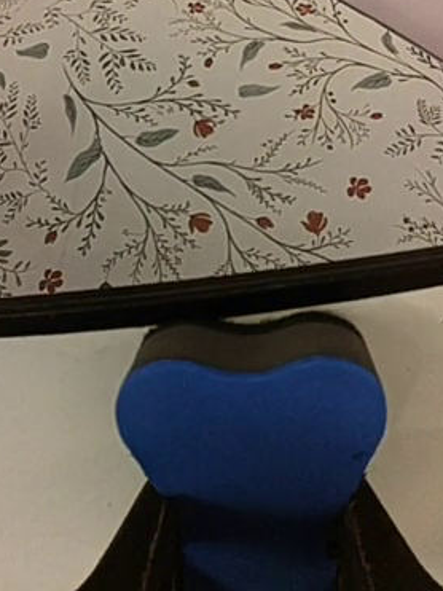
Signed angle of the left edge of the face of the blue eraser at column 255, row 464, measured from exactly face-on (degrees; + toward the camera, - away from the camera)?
-1
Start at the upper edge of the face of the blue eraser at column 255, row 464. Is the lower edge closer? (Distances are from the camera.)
no
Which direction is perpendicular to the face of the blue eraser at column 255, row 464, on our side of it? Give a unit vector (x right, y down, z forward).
x=-0.07, y=0.36, z=-0.93
